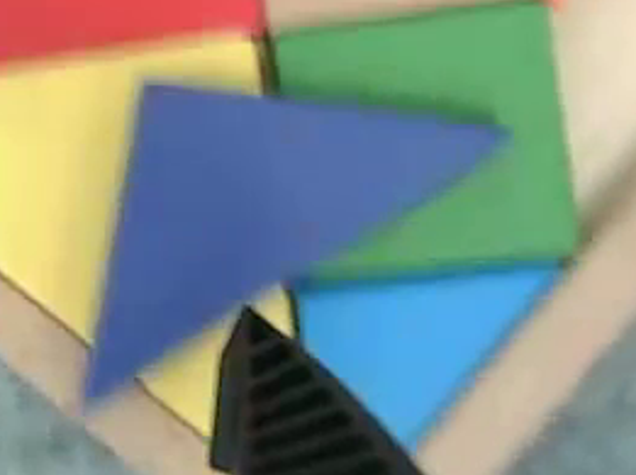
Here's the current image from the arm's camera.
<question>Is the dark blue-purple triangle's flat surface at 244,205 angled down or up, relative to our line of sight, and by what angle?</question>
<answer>3 deg up.</answer>
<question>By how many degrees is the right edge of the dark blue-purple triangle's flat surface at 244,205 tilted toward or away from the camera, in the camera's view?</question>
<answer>1 deg away from the camera.</answer>
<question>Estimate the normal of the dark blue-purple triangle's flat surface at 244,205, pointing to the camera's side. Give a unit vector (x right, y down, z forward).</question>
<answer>x=0.08, y=-0.02, z=-1.00</answer>
